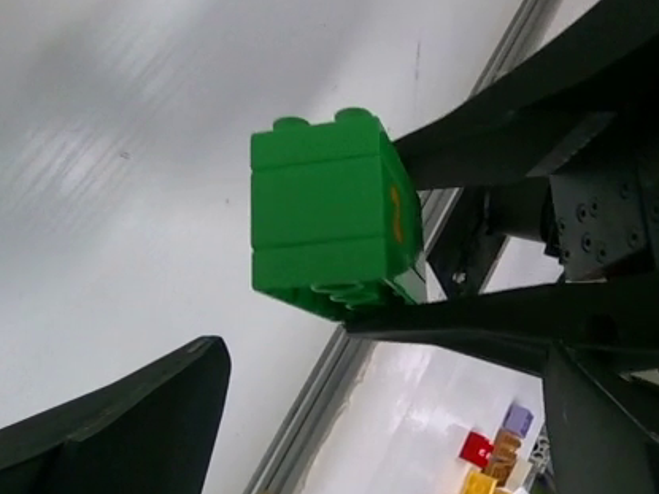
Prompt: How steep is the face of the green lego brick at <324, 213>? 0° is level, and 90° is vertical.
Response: 73°

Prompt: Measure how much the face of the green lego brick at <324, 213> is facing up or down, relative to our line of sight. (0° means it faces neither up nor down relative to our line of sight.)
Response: Up by 17°

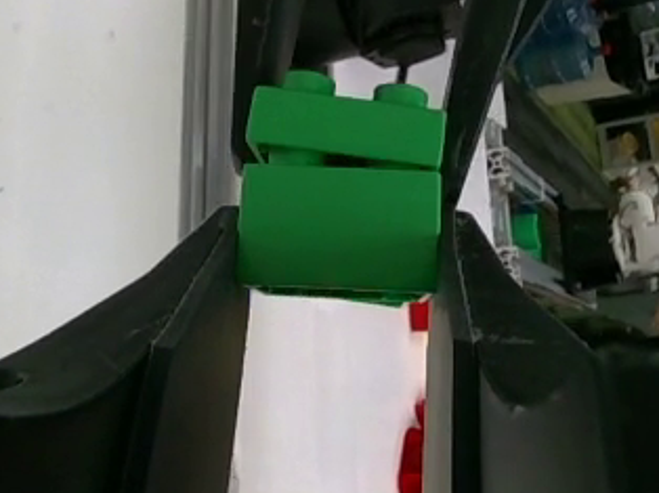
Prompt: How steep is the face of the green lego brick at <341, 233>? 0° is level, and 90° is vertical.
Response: 62°

